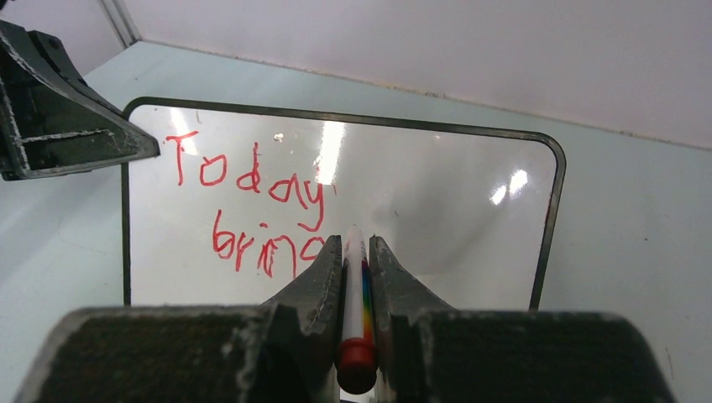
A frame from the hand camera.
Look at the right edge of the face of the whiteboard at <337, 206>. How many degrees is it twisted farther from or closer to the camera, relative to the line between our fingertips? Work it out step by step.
Normal (right, down, forward): x=-0.14, y=0.13, z=-0.98
Line between the fingertips: x=1.00, y=0.00, z=-0.01
Result: closer by 7 deg

